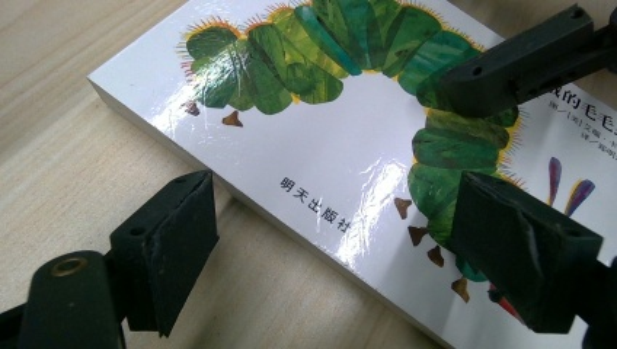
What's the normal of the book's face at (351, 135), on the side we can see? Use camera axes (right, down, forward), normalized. x=0.18, y=-0.35, z=-0.92
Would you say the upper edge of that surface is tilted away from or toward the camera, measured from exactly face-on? away
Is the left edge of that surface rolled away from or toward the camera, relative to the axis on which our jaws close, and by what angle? 10 degrees toward
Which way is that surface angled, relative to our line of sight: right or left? right
